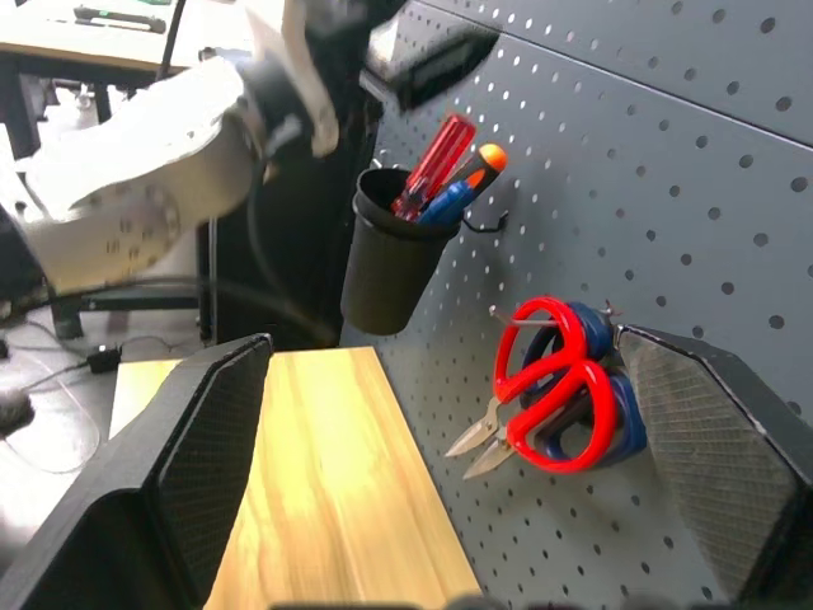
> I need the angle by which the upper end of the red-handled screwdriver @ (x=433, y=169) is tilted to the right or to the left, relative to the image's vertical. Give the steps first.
Ends: upper (x=467, y=119); lower (x=401, y=217)
Result: Right by 34 degrees.
